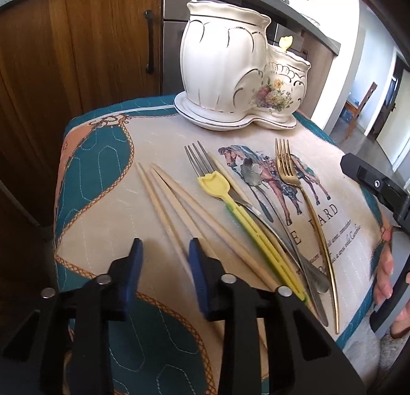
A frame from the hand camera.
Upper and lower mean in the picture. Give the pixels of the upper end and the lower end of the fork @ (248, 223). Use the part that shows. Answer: (182, 148) and (304, 302)
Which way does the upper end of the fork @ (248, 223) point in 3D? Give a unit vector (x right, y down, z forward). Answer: x=-0.58, y=-0.71, z=0.41
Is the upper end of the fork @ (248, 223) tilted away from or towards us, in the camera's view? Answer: Away from us.
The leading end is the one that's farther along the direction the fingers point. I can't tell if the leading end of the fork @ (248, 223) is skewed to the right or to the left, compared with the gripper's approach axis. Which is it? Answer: To the left.
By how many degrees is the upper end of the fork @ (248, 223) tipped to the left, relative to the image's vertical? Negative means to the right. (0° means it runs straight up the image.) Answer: 38
